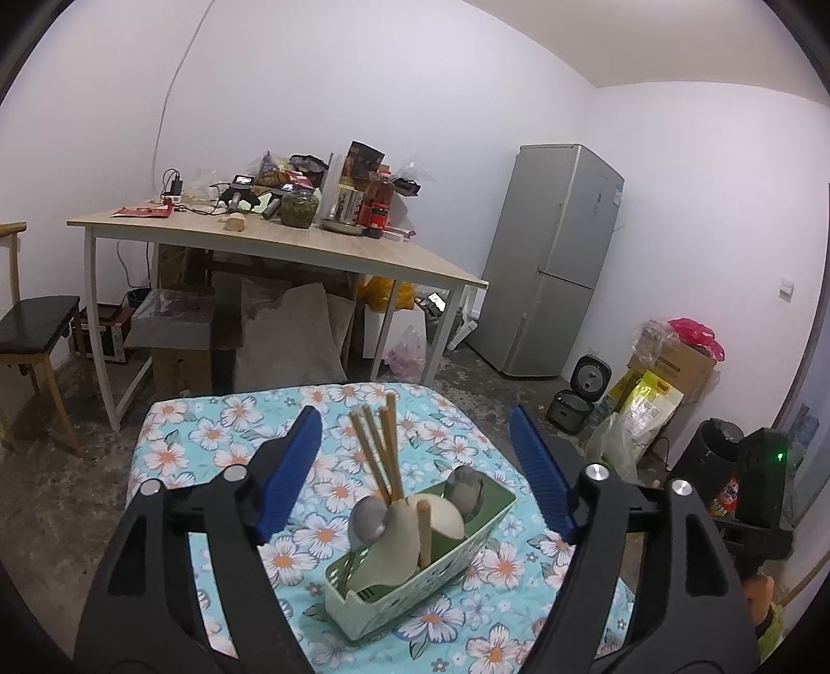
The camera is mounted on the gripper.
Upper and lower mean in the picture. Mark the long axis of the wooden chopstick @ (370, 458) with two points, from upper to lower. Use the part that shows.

(352, 411) and (390, 505)

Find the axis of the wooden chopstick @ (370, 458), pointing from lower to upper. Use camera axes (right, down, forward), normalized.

x=-0.28, y=-0.95, z=-0.16

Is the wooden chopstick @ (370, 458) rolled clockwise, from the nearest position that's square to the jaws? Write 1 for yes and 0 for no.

0

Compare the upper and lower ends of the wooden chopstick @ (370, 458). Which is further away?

The lower end

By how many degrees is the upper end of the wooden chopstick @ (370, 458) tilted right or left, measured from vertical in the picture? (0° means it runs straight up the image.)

22° left

